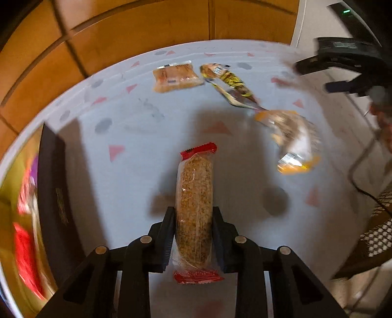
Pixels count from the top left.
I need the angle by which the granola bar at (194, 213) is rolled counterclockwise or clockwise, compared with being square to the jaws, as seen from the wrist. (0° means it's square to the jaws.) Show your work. Ends: upper (196, 142); lower (190, 284)
Axis, lower to upper (right, down, forward): [0.03, -0.87, 0.49]
Fingers: [-0.03, -0.19, 0.98]
Result: Clockwise by 3 degrees
